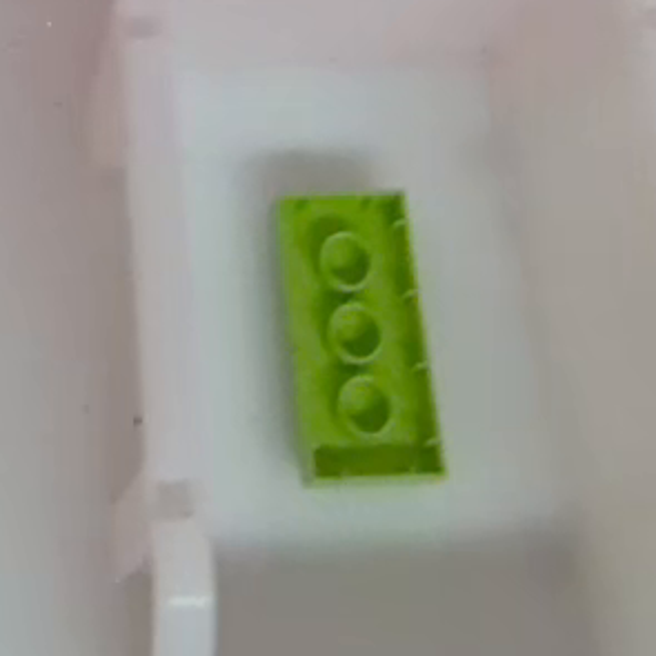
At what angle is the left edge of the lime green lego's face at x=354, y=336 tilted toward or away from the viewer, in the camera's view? 11° toward the viewer
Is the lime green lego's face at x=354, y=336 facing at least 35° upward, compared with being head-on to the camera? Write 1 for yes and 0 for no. 0
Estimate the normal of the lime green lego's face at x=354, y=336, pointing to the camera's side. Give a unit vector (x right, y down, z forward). (0.17, -0.24, -0.96)
